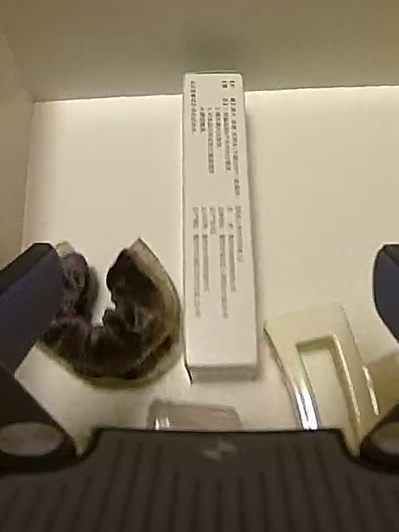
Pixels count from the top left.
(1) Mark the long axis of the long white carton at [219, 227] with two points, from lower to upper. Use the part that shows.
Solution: [223, 381] and [215, 72]
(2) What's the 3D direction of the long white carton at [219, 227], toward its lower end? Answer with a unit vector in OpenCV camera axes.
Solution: [0.01, 0.96, -0.28]
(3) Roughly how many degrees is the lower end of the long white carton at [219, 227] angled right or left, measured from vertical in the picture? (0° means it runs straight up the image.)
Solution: Right by 1 deg
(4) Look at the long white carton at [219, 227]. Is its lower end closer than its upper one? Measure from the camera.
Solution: Yes
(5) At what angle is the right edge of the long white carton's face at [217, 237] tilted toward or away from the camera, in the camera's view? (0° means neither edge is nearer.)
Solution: Away by 1 deg
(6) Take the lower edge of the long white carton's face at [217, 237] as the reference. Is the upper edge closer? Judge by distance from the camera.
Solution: No
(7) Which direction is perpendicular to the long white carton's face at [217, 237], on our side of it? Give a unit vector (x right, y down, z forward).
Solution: [-0.01, -0.28, -0.96]
